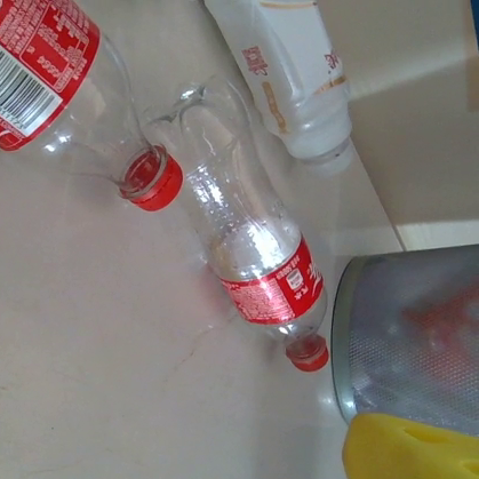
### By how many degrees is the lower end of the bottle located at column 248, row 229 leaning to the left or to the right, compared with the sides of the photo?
25 degrees to the right.

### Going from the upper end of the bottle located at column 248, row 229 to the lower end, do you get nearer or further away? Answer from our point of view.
Further away.

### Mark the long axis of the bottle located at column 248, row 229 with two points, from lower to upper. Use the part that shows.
column 314, row 370 and column 182, row 91

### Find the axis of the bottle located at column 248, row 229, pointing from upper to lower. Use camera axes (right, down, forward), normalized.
[0.37, 0.77, 0.52]

